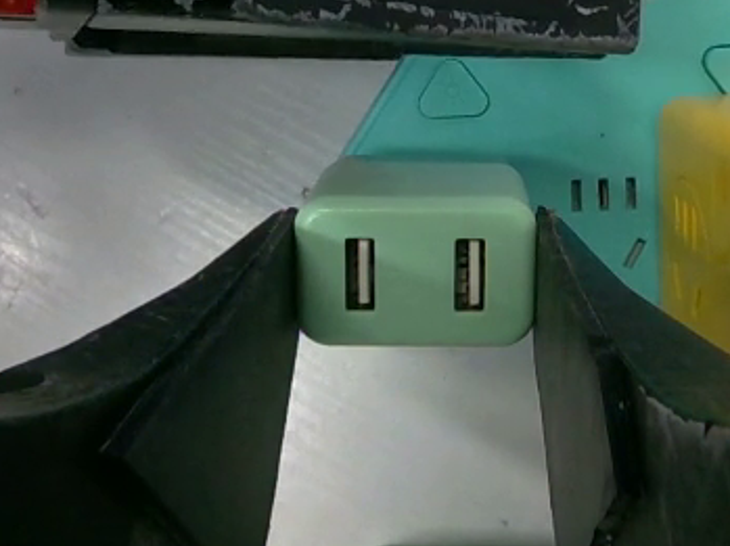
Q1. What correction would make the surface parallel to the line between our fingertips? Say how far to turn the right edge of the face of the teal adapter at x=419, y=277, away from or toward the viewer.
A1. turn it toward the viewer by 1°

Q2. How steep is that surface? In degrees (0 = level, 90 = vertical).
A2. 14°

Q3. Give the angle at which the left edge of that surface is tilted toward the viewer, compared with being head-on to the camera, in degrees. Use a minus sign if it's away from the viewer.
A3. -1

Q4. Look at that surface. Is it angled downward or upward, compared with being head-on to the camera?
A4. down

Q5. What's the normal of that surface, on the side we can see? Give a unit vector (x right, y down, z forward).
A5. x=-0.09, y=0.29, z=-0.95

